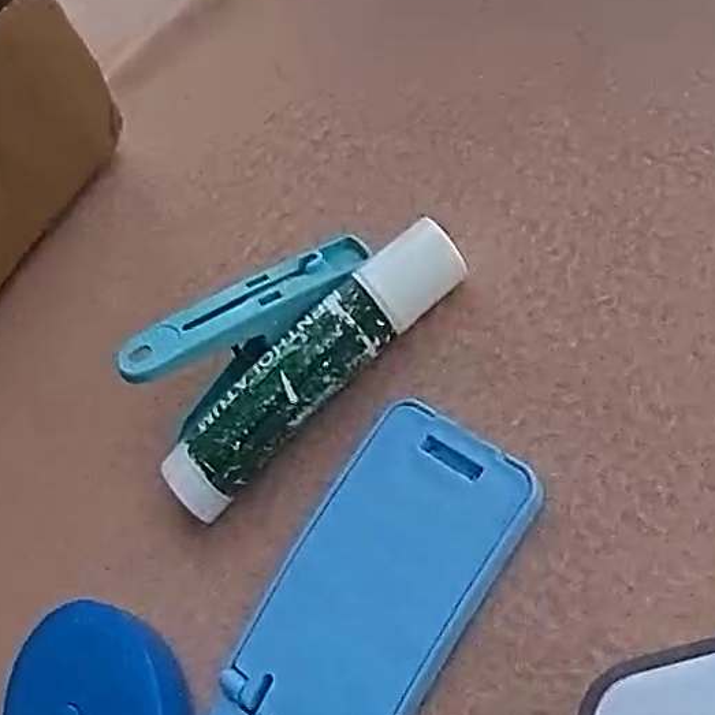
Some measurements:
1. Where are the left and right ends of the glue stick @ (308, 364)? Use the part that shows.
(178, 500) and (451, 240)
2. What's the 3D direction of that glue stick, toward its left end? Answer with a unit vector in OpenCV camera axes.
x=-0.76, y=0.65, z=-0.04
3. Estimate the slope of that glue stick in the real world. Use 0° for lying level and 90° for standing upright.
0°
